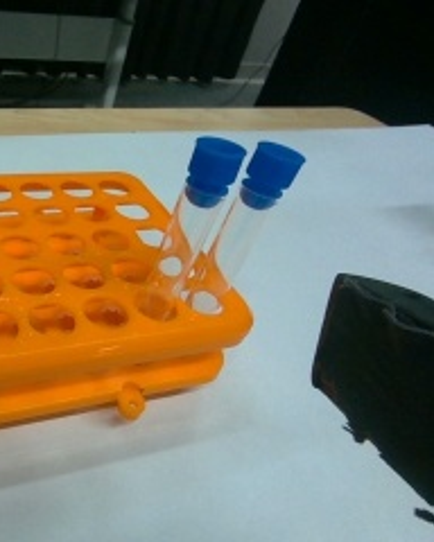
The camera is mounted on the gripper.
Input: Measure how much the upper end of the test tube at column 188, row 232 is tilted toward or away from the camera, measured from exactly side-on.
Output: 34° toward the camera.
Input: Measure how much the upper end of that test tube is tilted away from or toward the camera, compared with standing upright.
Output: 2° toward the camera.
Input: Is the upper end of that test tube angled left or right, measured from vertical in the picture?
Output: Right.
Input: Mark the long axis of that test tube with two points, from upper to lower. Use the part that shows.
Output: column 226, row 140 and column 151, row 317
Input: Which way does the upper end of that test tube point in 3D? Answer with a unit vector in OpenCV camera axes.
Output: [0.35, -0.73, -0.58]
